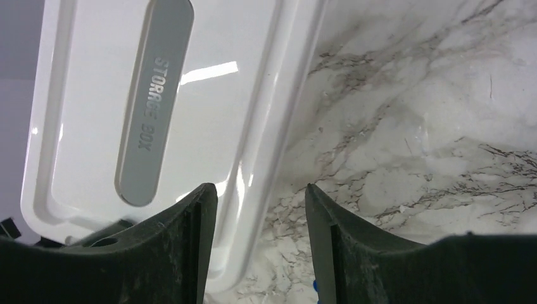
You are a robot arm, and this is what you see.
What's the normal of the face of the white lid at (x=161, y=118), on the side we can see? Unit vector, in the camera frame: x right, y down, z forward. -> x=-0.16, y=0.13, z=-0.98
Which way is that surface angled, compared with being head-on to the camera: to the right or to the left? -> left
